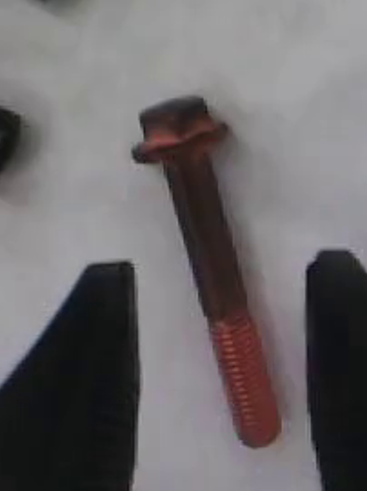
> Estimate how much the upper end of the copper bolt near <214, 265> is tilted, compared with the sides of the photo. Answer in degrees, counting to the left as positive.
16
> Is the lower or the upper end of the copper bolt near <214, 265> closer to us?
the upper end
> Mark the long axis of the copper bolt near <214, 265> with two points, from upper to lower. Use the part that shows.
<169, 101> and <265, 446>
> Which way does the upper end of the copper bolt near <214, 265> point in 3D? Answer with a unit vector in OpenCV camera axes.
(-0.27, -0.93, -0.26)
